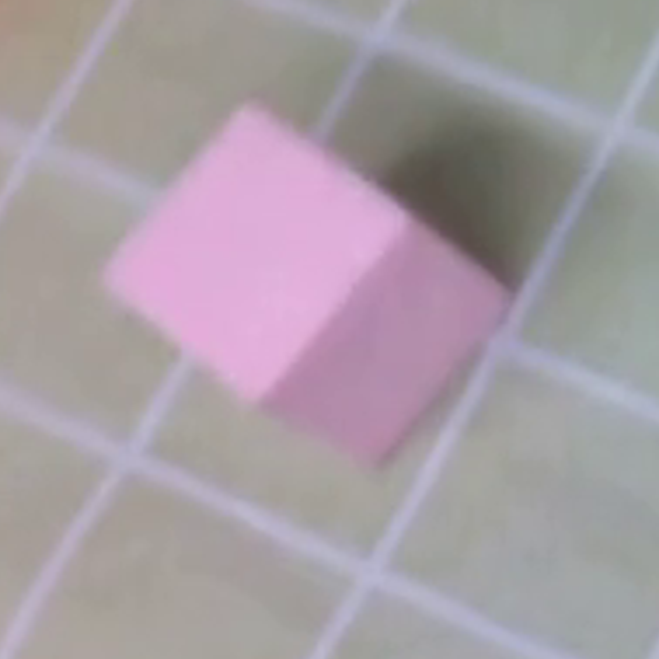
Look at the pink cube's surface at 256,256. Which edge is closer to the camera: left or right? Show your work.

Normal (right, down, forward): [-0.41, -0.32, -0.85]
Result: the right edge

